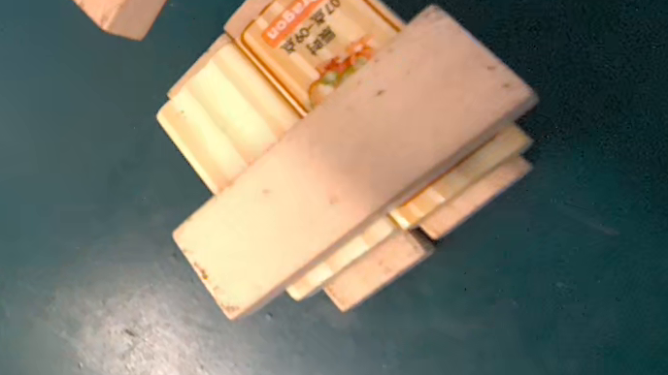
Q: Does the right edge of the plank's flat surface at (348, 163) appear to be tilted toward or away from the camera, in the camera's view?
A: Toward the camera
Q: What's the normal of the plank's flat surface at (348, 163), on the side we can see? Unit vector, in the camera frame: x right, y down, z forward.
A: [-0.22, 0.01, -0.98]
